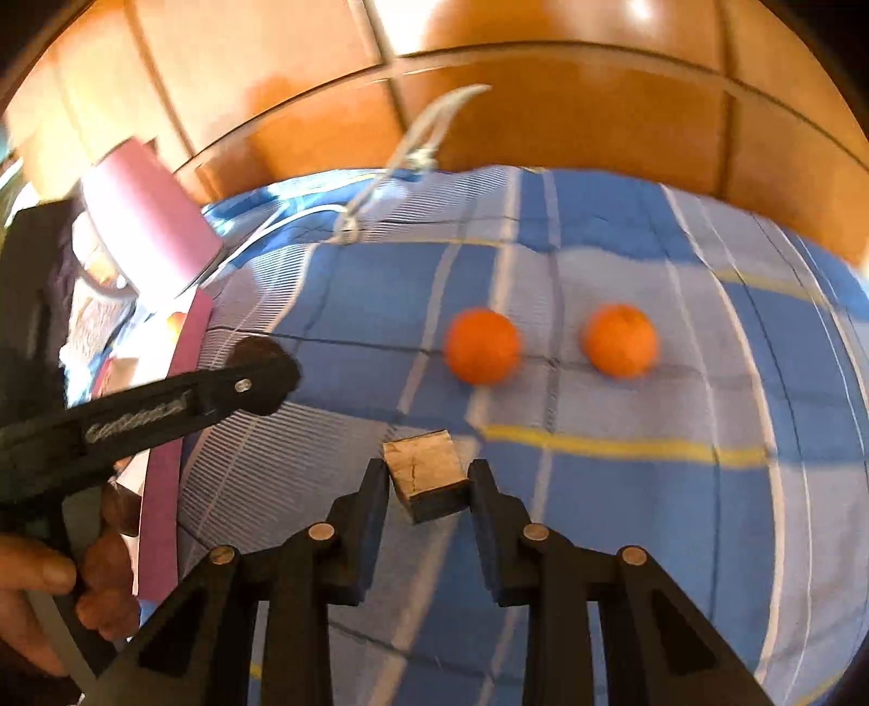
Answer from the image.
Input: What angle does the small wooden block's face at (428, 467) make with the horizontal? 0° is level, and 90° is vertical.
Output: 15 degrees.
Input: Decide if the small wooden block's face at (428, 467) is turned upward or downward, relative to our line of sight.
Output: Up.
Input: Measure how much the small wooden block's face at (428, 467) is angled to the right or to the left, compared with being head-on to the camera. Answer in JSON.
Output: {"direction": "left", "degrees": 2}
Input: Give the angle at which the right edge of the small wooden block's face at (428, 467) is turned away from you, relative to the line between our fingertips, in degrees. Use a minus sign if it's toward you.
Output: -2
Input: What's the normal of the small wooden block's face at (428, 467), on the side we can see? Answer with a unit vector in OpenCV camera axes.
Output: (-0.03, -0.76, -0.65)
